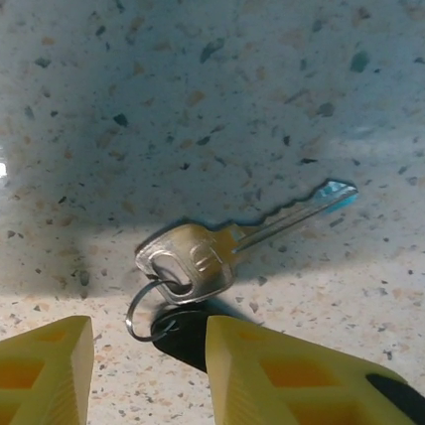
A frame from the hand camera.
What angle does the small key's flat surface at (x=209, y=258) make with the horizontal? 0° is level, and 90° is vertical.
2°.
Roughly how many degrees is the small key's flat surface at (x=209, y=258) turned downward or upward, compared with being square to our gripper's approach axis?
Down by 4°.
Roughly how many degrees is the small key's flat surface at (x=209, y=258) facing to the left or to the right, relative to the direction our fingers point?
Right by 3°.
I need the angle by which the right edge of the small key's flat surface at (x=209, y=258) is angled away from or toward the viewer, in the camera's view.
Away by 14°.
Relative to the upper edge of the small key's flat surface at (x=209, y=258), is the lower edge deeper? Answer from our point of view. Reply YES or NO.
YES
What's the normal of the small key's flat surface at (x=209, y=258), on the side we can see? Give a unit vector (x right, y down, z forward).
[0.20, 0.56, -0.81]
